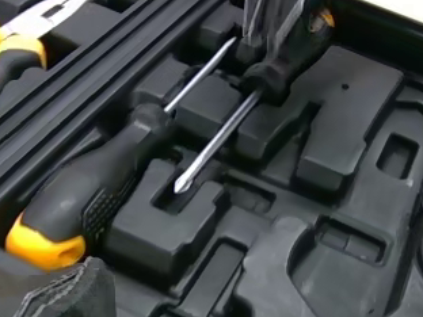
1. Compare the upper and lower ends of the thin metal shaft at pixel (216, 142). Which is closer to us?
Lower.
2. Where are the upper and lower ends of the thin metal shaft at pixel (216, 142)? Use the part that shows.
(259, 91) and (174, 192)
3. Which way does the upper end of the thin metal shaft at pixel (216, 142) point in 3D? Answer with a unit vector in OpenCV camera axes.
(0.48, -0.56, 0.68)
